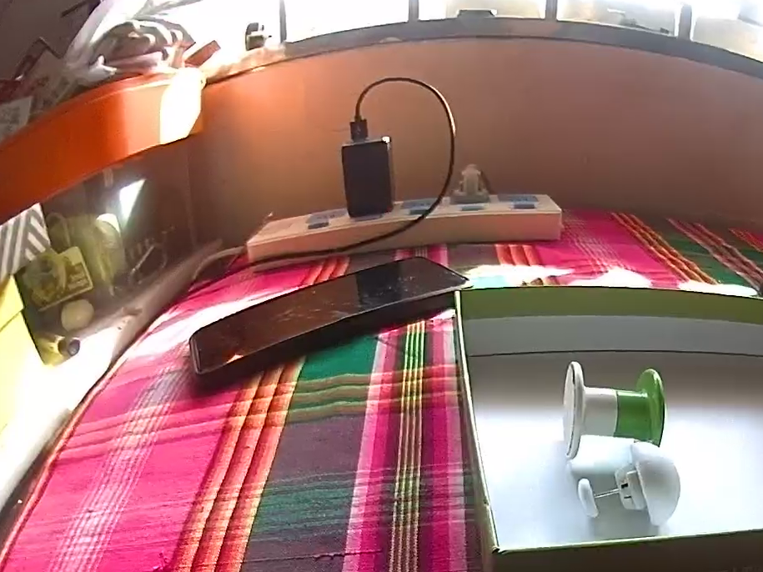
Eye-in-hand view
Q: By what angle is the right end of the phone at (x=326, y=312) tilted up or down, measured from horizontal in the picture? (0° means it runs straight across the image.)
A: up by 18 deg
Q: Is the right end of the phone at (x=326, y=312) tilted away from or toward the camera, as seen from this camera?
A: away
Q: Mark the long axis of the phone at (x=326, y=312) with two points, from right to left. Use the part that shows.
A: (x=466, y=275) and (x=192, y=363)
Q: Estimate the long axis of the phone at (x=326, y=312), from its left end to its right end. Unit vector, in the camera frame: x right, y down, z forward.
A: [0.92, -0.23, 0.31]
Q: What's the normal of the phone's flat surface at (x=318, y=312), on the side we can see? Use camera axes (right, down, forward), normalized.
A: [-0.13, -0.93, -0.34]
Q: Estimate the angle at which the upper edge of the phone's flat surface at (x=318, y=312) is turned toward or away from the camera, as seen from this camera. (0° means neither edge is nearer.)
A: away by 68 deg
